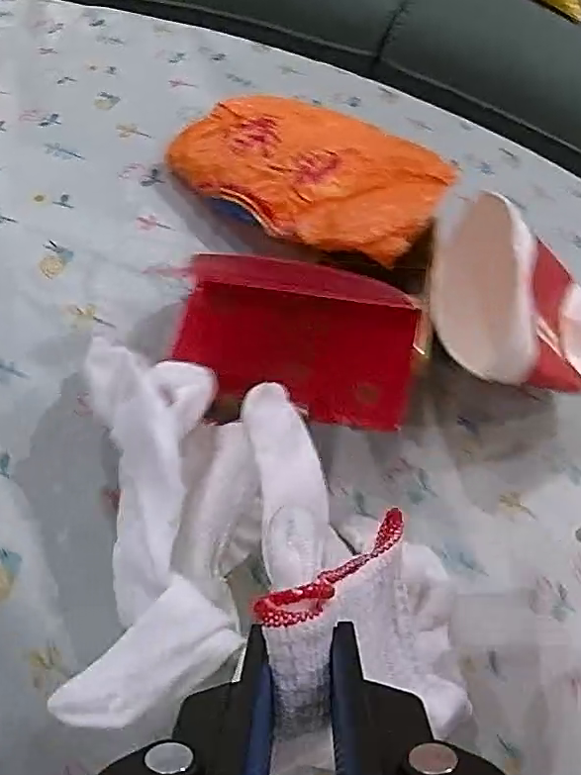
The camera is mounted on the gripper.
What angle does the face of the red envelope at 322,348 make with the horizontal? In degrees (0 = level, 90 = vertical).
37°
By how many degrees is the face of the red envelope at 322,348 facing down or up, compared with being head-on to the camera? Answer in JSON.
{"direction": "none", "degrees": 0}
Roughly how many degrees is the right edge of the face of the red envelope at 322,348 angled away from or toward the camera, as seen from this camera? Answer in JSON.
{"direction": "away", "degrees": 6}
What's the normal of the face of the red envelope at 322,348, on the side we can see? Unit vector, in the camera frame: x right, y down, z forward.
[0.05, 0.06, -1.00]
